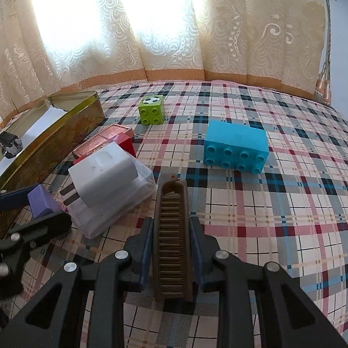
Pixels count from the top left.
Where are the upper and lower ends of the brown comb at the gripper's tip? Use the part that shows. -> [172, 170] and [172, 302]
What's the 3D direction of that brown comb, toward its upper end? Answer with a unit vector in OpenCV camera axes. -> (-0.01, -0.77, 0.64)
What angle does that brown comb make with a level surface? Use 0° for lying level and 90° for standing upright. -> 2 deg.
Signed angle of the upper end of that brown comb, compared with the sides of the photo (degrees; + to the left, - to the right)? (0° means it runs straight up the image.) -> 0
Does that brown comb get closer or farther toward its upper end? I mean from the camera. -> Farther.
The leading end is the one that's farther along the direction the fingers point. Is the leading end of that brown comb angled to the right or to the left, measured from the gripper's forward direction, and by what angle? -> 1 deg right.
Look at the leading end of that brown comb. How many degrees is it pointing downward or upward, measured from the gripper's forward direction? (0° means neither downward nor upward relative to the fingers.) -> 36 deg up.
